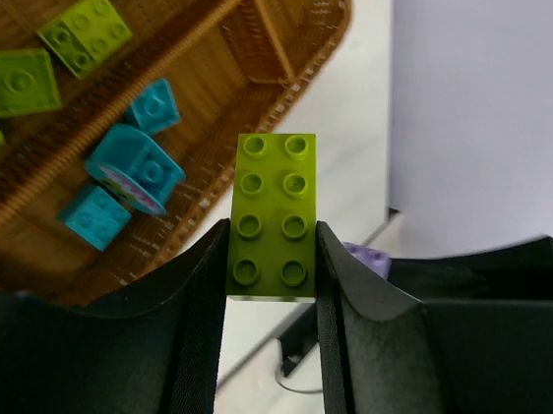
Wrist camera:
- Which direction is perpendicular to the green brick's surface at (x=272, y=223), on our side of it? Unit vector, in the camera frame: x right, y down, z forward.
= (-0.02, -0.39, -0.92)
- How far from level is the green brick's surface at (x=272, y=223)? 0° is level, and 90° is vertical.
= 65 degrees.
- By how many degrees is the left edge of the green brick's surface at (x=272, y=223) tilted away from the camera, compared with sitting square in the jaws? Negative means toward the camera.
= -1
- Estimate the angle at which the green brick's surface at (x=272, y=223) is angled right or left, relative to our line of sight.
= 2 degrees left.
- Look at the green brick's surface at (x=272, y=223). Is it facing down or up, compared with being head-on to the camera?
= Up.
